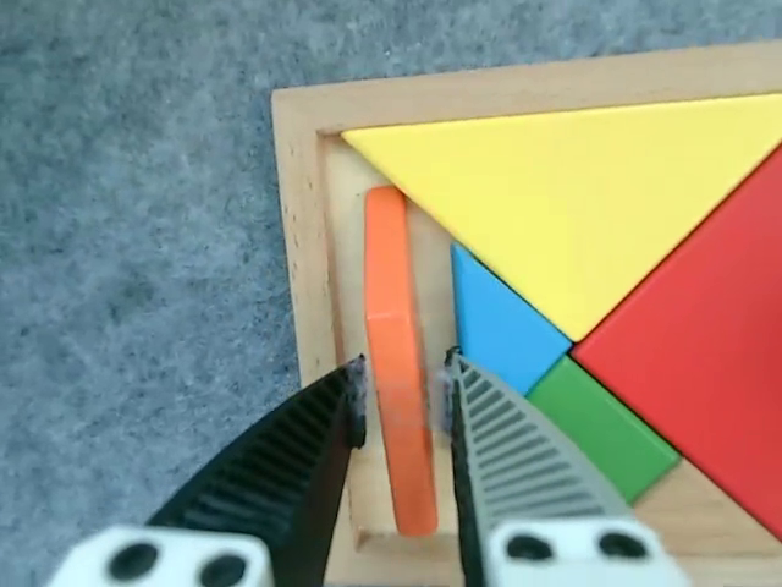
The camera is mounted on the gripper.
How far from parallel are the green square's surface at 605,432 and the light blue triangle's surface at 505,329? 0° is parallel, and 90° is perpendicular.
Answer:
2 deg.
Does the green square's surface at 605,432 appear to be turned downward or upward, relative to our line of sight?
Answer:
Down.
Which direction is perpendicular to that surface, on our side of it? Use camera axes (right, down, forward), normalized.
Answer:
[-0.09, 0.18, -0.98]
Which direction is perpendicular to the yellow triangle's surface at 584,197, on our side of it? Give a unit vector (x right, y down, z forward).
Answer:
[-0.10, 0.17, -0.98]
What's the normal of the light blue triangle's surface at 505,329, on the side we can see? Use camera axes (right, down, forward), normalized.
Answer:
[-0.12, 0.18, -0.98]
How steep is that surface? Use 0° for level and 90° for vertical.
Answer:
2 deg.
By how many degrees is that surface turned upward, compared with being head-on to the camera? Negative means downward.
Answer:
-14
